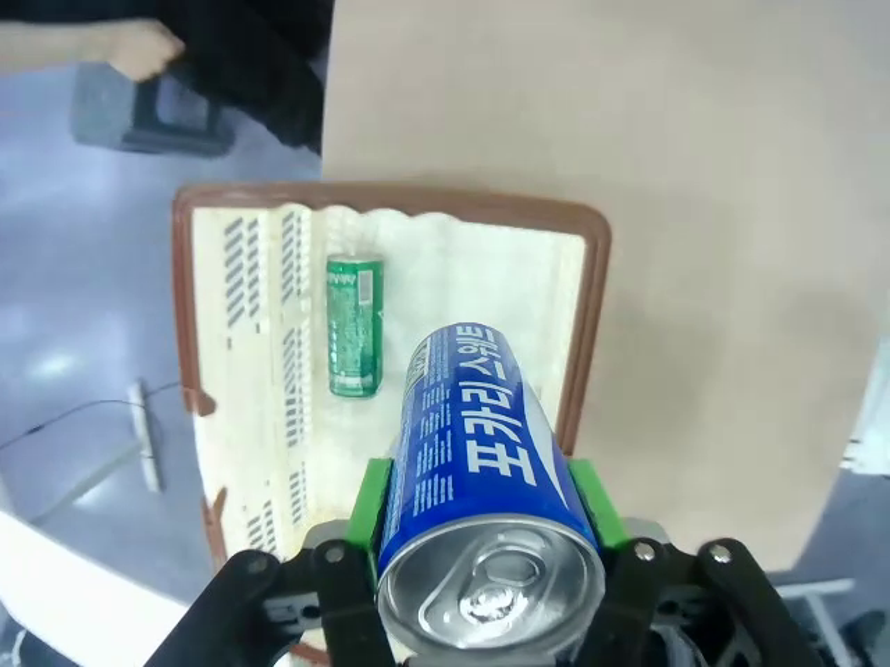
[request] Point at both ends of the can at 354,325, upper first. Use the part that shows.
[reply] 354,254 and 355,397
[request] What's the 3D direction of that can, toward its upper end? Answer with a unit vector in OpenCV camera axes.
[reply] x=0.04, y=-0.96, z=-0.27
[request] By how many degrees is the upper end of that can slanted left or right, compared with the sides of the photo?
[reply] left by 1 deg
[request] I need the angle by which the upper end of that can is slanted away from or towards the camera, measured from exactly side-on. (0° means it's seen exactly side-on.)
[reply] towards by 15 deg
